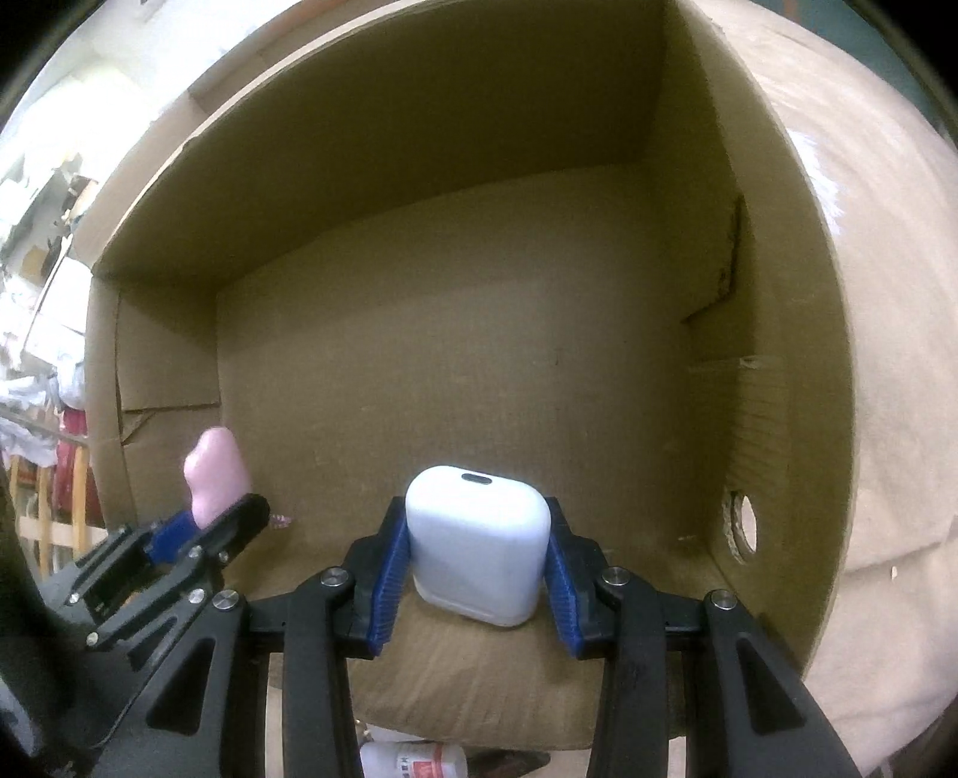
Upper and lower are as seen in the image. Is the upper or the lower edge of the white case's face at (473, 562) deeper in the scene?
lower

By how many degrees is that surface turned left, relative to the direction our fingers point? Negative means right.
20

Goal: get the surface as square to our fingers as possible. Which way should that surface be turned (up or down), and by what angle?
turn it 4 deg up

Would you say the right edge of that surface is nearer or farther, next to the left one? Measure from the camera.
nearer

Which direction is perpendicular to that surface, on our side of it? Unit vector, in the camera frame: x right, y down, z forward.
[-0.34, 0.24, -0.91]

